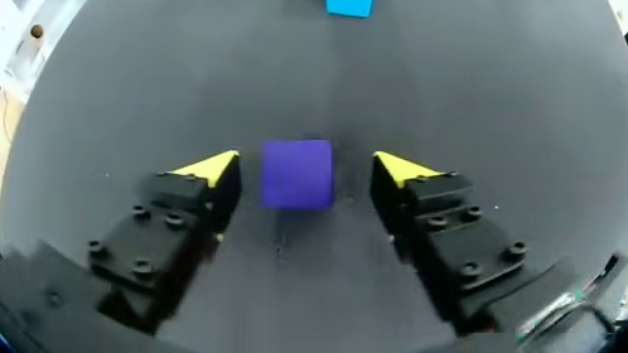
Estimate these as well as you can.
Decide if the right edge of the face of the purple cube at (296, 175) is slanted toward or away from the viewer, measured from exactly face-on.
toward
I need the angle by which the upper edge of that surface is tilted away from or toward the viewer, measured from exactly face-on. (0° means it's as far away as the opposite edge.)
away by 6°
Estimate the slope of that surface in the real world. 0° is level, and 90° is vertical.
1°
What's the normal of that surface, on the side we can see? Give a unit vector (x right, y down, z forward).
x=-0.09, y=-0.10, z=-0.99
